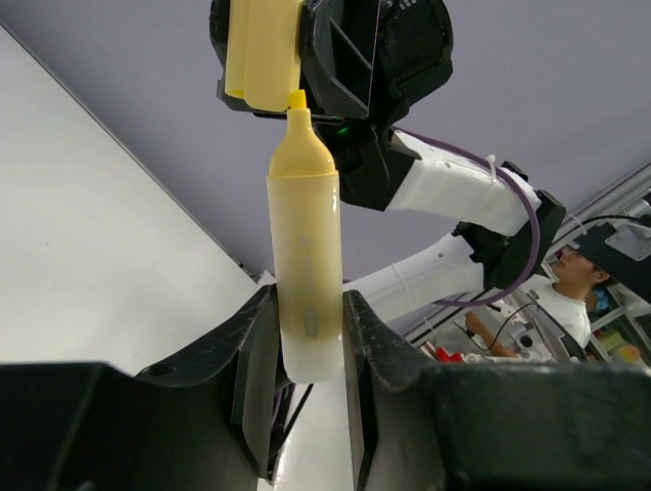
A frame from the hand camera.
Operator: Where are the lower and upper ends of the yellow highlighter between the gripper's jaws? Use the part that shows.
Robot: (314, 382) and (299, 91)
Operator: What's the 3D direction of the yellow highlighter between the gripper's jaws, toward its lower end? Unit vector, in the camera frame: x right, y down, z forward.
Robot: [0.03, 0.96, 0.27]
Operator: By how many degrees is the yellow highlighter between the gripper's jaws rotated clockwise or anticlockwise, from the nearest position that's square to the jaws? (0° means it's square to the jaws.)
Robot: Anticlockwise by 2°.
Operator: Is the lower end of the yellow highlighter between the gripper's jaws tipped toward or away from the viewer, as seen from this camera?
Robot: Away.
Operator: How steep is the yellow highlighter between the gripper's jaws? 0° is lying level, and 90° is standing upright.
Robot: 38°.
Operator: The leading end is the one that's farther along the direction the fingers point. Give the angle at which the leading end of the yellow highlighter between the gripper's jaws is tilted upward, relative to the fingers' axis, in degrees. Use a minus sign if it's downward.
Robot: 55
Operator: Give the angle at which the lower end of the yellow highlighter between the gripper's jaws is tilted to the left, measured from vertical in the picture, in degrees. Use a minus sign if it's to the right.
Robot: -3
